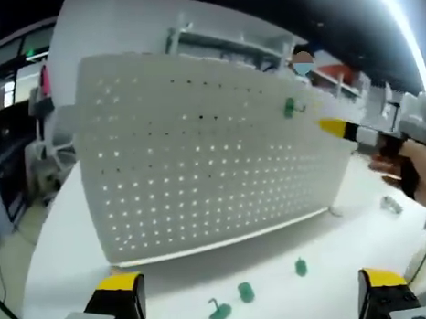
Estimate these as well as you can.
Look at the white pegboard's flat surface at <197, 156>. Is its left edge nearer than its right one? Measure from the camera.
Yes
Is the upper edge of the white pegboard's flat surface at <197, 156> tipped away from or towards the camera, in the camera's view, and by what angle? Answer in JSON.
{"direction": "towards", "degrees": 20}
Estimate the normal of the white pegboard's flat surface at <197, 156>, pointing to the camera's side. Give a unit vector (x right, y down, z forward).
(0.39, 0.34, -0.86)
